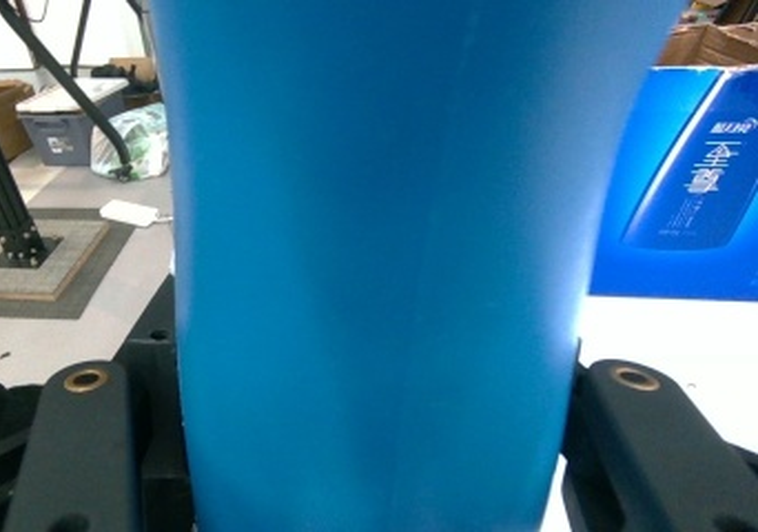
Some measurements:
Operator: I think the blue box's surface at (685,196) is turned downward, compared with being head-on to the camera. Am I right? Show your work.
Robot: Normal (right, down, forward): (0.00, 0.63, -0.78)
Result: yes
